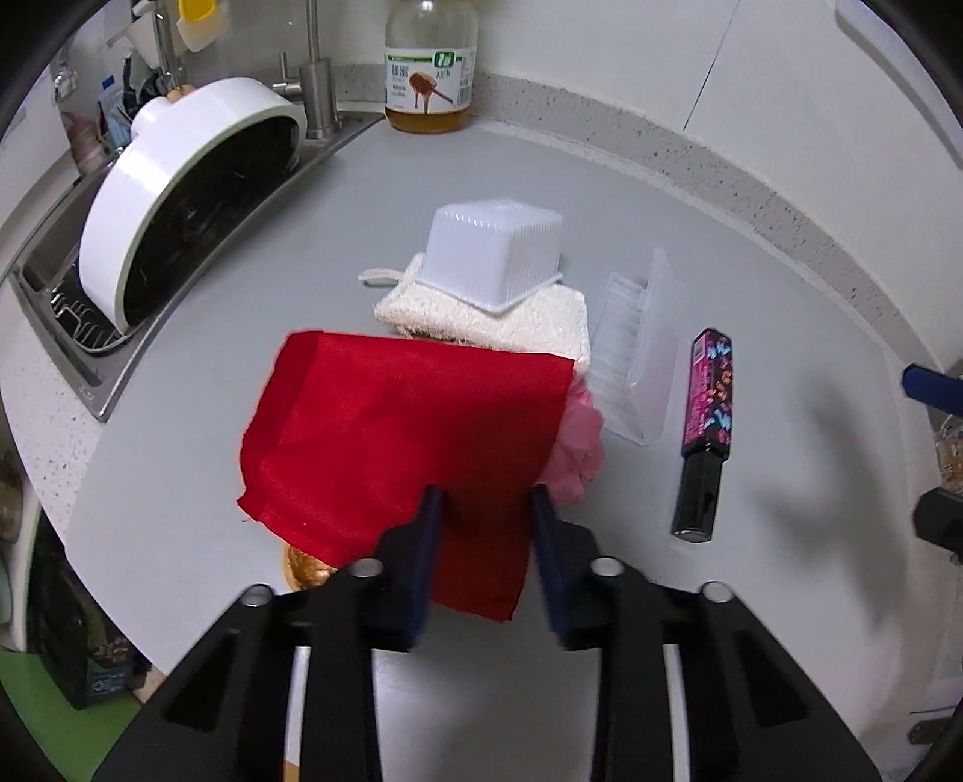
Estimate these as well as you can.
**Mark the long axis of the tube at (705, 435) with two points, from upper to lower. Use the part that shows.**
(711, 328) and (687, 541)

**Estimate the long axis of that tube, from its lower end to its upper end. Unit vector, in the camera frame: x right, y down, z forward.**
[0.34, -0.86, 0.39]

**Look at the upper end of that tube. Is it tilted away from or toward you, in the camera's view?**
away

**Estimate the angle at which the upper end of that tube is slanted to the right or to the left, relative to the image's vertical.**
6 deg right

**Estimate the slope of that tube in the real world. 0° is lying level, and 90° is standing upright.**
4 deg

